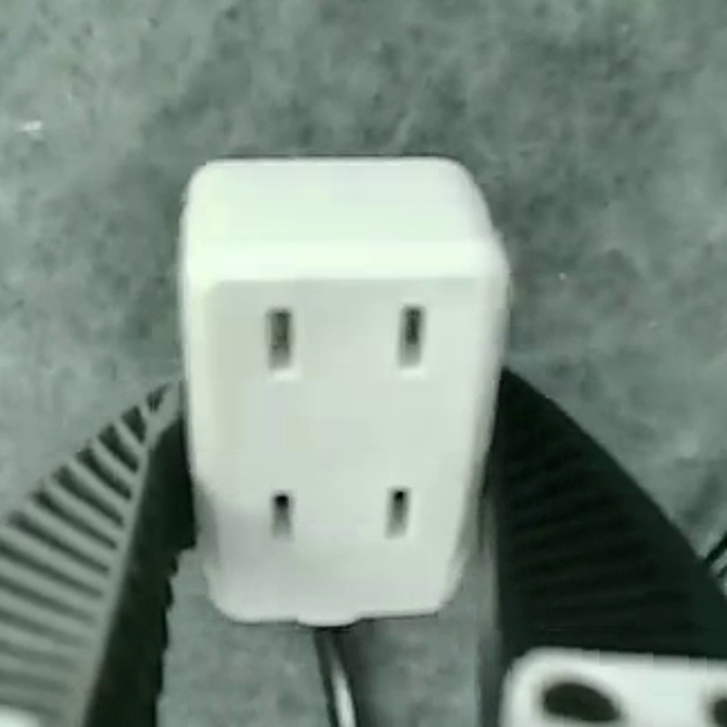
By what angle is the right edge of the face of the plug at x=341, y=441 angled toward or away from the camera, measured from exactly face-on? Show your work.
Normal (right, down, forward): x=0.08, y=0.57, z=-0.82
Result: away by 5 degrees
